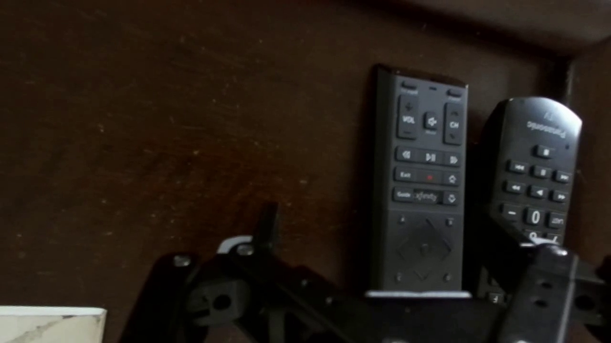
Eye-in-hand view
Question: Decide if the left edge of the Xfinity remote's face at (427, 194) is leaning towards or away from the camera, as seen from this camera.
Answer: towards

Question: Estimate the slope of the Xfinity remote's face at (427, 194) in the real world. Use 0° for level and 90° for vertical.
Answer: 6 degrees

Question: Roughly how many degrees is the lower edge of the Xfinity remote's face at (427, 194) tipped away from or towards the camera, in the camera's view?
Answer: 1 degree towards

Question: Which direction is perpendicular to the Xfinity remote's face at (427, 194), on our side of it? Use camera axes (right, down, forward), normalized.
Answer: [0.24, -0.07, -0.97]

